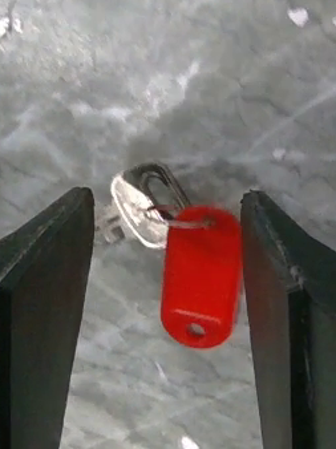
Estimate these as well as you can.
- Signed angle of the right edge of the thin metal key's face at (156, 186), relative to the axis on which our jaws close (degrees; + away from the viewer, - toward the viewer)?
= -15
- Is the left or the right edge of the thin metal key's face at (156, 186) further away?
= the left edge
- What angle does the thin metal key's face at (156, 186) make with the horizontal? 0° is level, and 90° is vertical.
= 5°
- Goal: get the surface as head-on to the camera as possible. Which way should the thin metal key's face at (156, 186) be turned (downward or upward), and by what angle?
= turn it 20° upward
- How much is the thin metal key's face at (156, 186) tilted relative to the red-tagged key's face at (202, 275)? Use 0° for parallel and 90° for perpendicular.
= 4°
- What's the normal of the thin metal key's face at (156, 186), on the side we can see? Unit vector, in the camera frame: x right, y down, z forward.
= [-0.29, 0.38, -0.88]
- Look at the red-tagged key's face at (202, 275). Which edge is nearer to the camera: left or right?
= the right edge
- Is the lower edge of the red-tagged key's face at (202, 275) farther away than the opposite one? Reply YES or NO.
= YES
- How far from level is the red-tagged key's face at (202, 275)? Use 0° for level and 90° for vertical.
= 9°
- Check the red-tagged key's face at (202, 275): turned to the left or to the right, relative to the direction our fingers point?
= to the left
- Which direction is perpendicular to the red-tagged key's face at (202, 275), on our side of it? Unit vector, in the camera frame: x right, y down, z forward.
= [-0.24, 0.35, -0.90]
